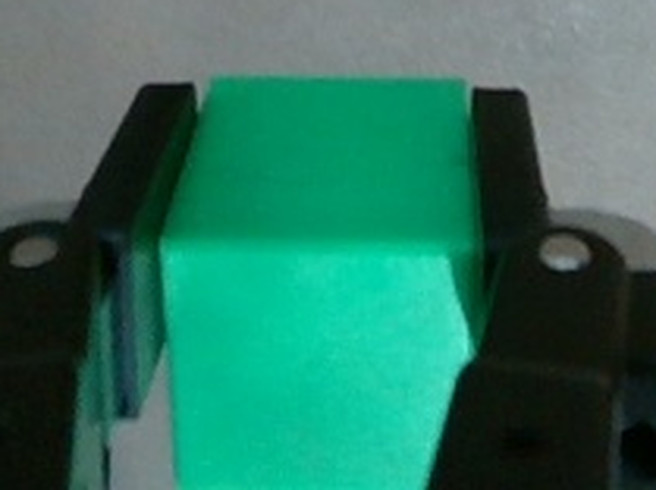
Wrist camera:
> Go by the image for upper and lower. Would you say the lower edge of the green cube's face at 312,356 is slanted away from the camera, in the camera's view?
yes
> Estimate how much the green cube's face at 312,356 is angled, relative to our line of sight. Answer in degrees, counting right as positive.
-6
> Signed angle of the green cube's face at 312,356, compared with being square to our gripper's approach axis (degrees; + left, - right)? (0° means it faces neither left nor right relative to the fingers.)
1
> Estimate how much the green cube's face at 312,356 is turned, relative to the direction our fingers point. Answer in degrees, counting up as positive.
-7
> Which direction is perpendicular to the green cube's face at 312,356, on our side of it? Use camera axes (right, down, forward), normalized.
(-0.08, 0.56, -0.83)
